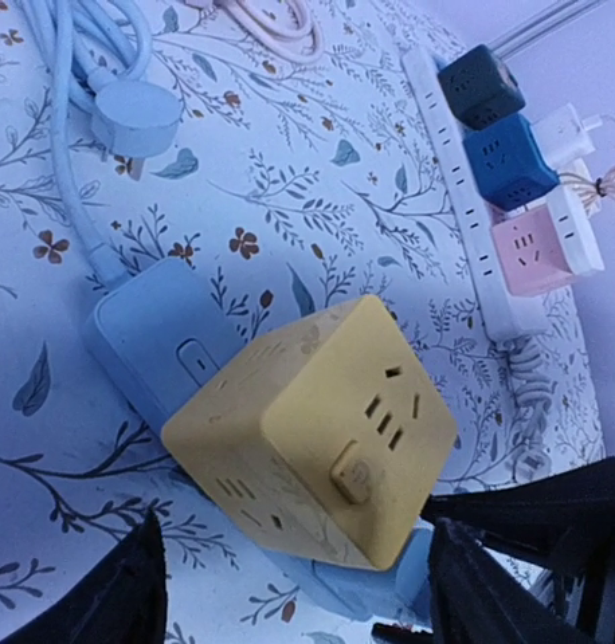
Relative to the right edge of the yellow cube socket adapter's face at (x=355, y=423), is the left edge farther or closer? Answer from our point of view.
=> closer
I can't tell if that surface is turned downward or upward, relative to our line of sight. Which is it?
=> up
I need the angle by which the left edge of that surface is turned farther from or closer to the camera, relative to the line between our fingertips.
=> closer by 39°
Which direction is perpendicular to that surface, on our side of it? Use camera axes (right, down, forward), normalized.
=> x=0.64, y=-0.26, z=-0.73
